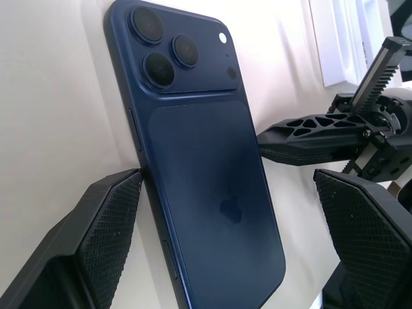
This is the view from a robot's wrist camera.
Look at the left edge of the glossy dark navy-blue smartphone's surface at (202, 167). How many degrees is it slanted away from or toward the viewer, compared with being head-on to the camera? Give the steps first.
Normal (right, down, forward): [0.68, -0.10, -0.73]
Result: toward the viewer by 42 degrees

